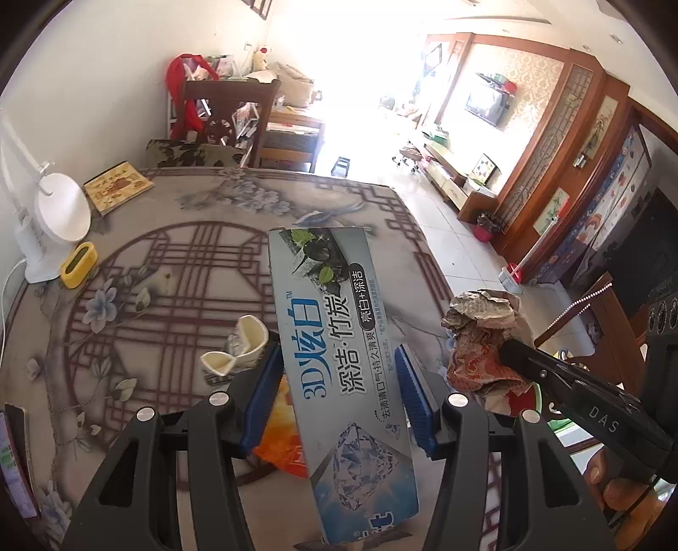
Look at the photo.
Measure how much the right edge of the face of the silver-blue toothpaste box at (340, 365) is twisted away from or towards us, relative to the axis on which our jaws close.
away by 15 degrees
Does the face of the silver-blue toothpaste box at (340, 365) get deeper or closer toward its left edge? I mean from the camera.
closer
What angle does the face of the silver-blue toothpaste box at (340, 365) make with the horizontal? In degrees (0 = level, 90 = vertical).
19 degrees
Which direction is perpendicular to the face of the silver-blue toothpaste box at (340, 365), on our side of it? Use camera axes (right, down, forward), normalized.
[0.28, -0.38, -0.88]
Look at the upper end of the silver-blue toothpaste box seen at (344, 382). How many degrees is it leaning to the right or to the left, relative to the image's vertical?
left by 12 degrees
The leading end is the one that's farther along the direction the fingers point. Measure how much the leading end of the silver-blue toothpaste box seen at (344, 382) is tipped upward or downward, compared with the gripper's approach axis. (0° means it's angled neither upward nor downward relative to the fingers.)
up by 56 degrees
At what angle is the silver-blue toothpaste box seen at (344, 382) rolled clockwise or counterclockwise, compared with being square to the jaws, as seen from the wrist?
CCW by 14 degrees
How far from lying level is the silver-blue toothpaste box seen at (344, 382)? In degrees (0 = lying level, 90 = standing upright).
19 degrees
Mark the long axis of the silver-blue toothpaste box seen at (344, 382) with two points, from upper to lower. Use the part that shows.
(312, 222) and (379, 536)
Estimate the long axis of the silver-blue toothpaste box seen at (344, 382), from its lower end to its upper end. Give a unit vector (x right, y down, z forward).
[-0.20, -0.92, 0.34]
